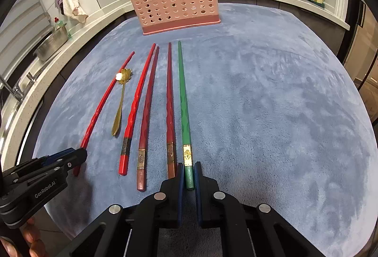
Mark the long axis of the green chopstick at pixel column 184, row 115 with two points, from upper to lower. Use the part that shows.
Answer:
column 179, row 40 and column 190, row 190
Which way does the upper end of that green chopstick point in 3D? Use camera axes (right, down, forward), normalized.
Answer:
x=-0.07, y=-0.86, z=0.51
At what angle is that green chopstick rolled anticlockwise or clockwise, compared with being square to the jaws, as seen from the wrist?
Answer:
anticlockwise by 6 deg
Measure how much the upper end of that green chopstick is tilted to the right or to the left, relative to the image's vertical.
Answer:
left by 4 deg
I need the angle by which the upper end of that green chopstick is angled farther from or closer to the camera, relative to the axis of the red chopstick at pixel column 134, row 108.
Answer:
farther by 1 deg
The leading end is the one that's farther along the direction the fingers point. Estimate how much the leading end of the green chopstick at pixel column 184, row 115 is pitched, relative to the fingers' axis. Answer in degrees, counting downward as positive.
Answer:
-46
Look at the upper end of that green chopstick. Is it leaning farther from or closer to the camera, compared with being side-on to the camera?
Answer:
farther
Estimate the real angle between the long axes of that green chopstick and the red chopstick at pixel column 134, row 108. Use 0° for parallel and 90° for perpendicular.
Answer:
4 deg
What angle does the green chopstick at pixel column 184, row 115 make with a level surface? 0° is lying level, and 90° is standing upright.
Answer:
1 deg
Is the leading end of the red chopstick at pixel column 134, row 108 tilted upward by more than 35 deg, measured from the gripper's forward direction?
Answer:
yes
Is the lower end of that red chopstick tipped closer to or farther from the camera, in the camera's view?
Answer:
closer
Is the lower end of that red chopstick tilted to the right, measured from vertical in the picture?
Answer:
no
